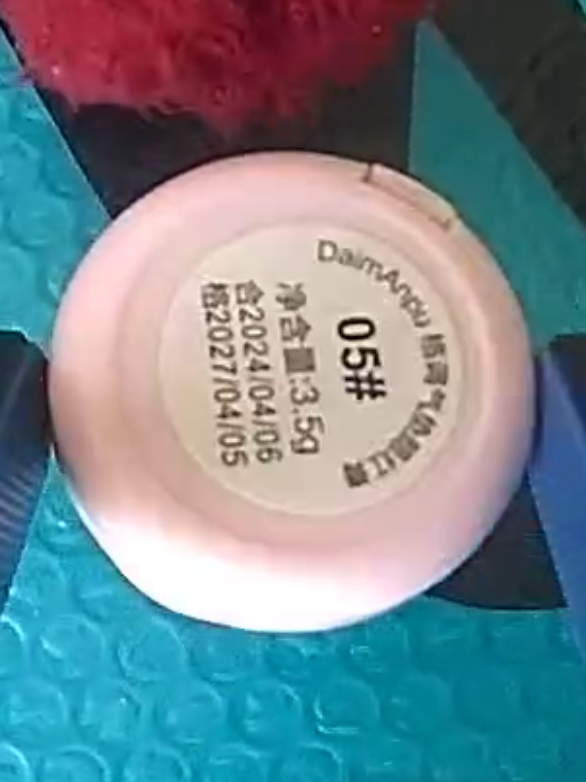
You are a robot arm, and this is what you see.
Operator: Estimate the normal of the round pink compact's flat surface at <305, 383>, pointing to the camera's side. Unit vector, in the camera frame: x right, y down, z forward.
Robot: [0.12, -0.26, -0.96]
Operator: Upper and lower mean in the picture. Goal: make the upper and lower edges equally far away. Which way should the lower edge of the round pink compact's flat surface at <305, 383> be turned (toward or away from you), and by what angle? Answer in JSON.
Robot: {"turn": "away", "degrees": 15}
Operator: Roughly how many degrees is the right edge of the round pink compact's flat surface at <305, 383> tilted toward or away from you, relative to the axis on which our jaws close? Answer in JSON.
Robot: {"direction": "away", "degrees": 6}
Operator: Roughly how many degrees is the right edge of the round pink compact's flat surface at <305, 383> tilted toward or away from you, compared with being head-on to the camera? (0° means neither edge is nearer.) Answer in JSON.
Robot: {"direction": "away", "degrees": 8}
